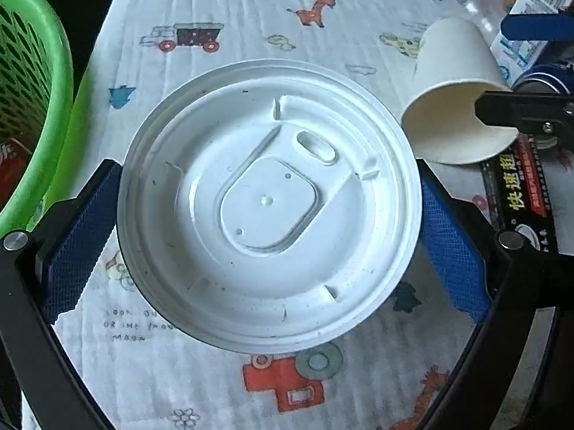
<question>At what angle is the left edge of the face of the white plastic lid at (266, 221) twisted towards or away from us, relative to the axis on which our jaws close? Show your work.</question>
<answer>Normal (right, down, forward): [-0.04, -0.15, -0.99]
Line between the fingertips: [1.00, -0.01, 0.07]
Result: 6 degrees away</answer>
